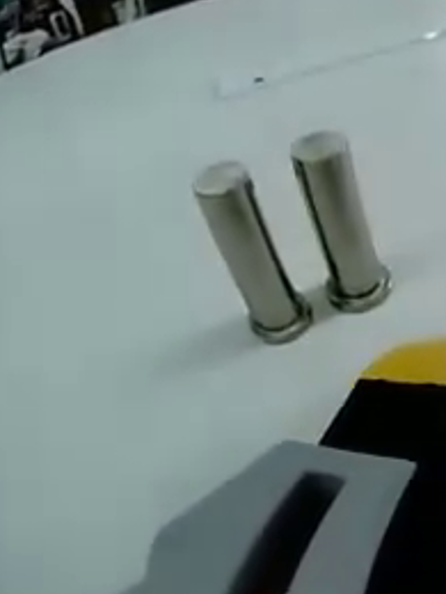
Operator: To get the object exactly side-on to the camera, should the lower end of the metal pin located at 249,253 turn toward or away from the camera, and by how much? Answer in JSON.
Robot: {"turn": "toward", "degrees": 37}
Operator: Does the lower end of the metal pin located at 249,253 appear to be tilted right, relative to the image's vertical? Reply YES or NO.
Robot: YES
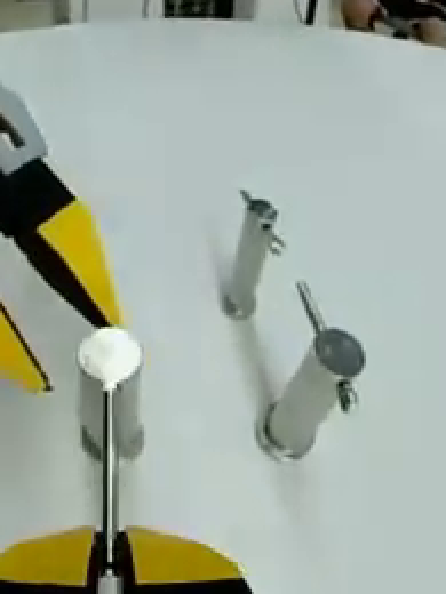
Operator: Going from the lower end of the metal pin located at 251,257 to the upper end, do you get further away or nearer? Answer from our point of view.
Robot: nearer
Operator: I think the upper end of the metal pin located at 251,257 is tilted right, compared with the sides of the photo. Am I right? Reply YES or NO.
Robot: YES
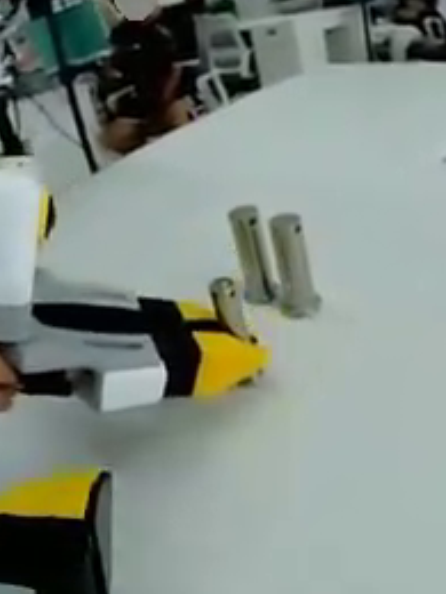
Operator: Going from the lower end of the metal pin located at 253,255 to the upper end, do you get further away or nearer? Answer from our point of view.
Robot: nearer
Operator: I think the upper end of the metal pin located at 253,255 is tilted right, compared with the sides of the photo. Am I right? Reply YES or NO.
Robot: NO
